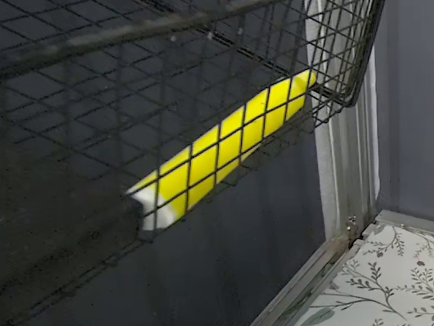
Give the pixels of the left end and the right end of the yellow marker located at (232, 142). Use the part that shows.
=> (132, 221) and (317, 75)
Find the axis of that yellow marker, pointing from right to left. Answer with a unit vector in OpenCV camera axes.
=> [-0.50, 0.51, -0.70]
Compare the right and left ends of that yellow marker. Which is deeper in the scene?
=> Right
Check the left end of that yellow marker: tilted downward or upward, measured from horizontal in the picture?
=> Down
